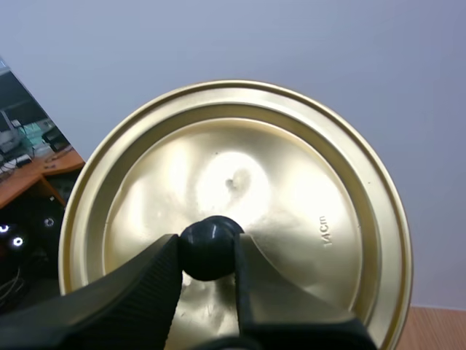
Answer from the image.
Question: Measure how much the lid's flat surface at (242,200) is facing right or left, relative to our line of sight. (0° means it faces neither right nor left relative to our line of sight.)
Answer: 7° left

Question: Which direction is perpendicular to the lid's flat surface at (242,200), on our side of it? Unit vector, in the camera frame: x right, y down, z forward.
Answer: (-0.16, -0.19, -0.97)

